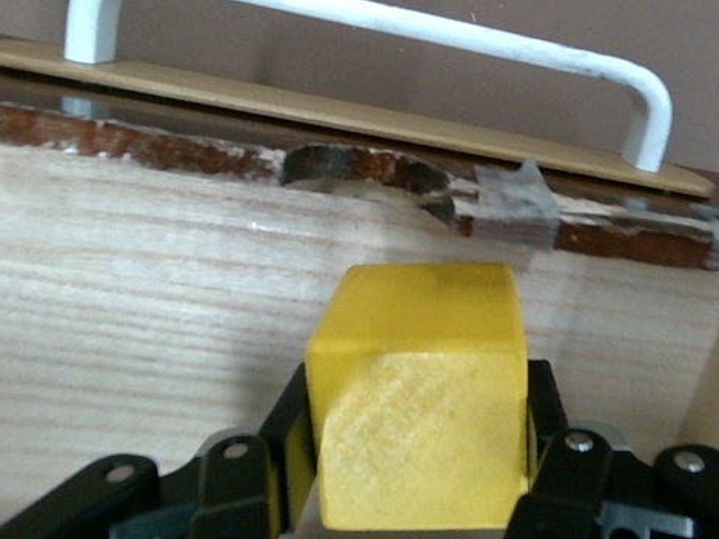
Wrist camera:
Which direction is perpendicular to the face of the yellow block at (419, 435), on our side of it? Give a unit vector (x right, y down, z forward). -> (-0.18, 0.30, -0.94)
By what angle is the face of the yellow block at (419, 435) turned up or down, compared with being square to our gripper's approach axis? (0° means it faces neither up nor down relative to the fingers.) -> 2 deg down
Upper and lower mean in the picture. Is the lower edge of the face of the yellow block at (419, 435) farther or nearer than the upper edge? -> farther
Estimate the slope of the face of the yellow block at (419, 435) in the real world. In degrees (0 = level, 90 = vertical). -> 14 deg
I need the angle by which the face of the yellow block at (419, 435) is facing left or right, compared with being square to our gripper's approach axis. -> 1 deg left
